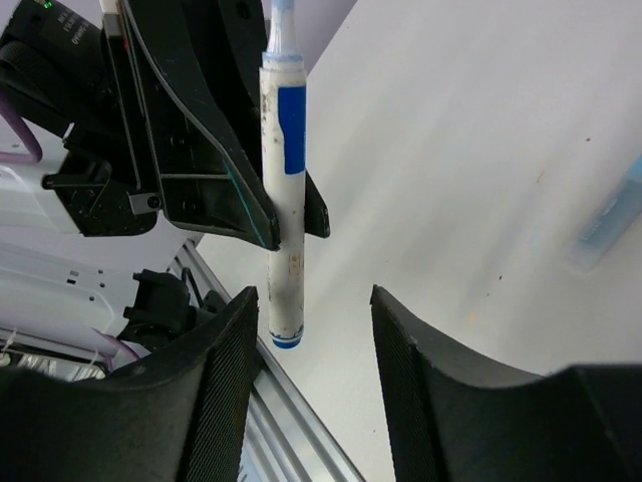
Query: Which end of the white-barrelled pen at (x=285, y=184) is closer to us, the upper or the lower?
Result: Upper.
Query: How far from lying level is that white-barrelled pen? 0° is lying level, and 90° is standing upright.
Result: 40 deg.
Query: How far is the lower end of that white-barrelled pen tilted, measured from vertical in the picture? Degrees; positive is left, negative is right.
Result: -2
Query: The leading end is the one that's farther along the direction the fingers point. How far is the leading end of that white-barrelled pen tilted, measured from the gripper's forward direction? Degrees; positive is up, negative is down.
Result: 68
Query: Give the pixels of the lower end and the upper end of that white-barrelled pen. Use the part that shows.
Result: (x=290, y=347) and (x=279, y=0)
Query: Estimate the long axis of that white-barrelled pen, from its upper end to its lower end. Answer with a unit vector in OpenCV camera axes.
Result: x=-0.01, y=0.89, z=0.46
